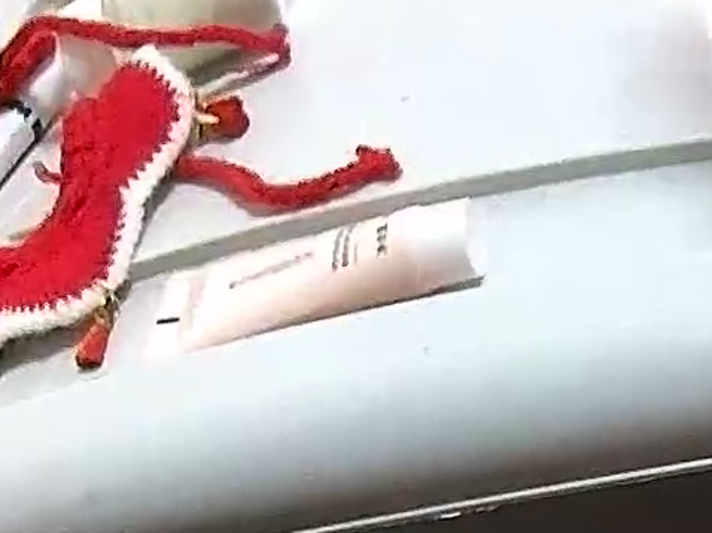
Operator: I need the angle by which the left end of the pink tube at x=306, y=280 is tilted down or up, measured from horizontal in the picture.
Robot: down by 16°
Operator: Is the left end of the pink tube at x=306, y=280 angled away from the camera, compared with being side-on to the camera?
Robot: yes
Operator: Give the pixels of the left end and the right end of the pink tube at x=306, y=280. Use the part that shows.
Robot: x=144, y=331 and x=472, y=238
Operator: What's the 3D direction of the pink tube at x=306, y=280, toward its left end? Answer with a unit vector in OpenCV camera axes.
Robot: [-0.89, 0.21, 0.41]
